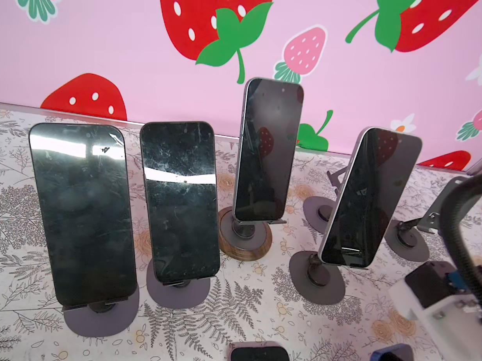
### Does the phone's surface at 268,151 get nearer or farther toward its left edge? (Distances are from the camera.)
nearer

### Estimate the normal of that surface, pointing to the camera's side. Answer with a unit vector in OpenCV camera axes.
[0.39, 0.18, -0.90]

